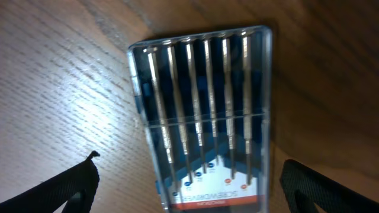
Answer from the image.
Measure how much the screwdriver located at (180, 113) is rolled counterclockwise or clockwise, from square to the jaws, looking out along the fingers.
Counterclockwise by 7 degrees.
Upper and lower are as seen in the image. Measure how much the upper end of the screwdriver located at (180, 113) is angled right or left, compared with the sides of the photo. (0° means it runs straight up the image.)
Left by 9 degrees.
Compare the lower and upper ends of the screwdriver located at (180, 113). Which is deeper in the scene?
The lower end.
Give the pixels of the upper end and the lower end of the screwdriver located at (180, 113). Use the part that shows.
(169, 45) and (191, 182)
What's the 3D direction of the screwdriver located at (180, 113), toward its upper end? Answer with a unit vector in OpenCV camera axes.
(-0.12, -0.91, -0.39)
